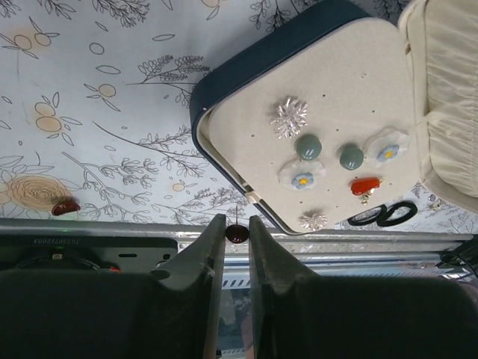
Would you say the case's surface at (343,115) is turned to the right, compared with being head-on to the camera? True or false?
True
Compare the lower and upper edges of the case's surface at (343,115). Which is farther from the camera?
Lower
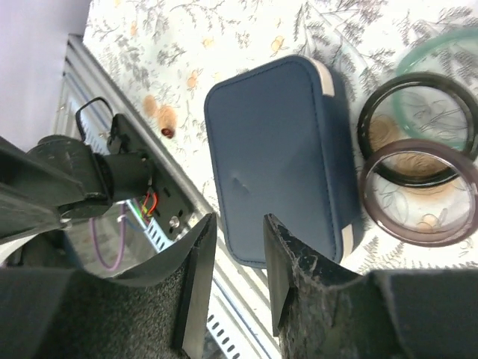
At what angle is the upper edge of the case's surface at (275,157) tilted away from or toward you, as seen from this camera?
Toward by 5 degrees
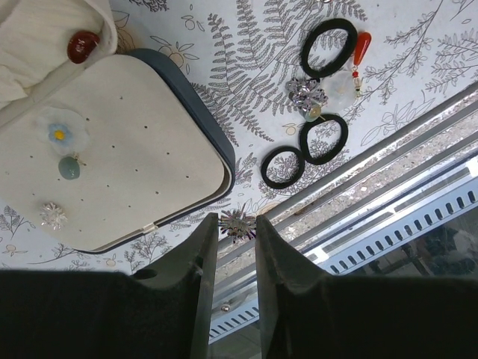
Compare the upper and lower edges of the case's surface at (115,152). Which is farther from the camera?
Lower
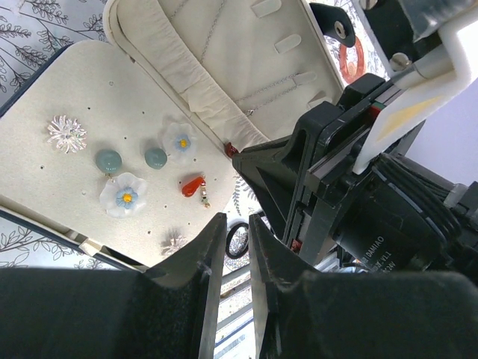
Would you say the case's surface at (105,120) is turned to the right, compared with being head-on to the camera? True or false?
True
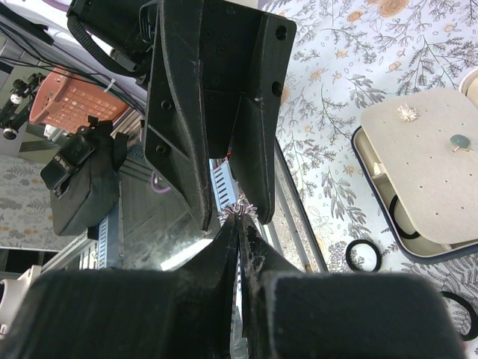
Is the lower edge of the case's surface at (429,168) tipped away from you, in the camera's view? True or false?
False
